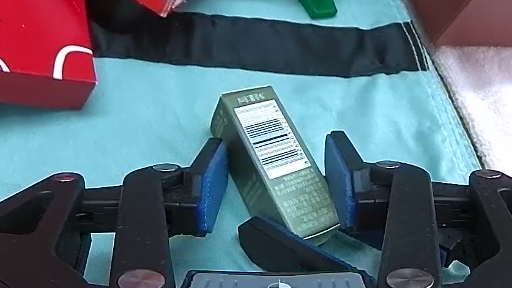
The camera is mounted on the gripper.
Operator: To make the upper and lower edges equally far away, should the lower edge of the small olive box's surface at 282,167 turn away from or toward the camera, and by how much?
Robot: Turn it 24° away from the camera.
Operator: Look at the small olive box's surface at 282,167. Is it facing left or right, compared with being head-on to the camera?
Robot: Right.
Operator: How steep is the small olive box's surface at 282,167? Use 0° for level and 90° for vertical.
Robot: 4°.
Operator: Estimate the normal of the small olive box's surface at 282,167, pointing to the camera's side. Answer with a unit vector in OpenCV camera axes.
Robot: x=0.21, y=-0.43, z=-0.88
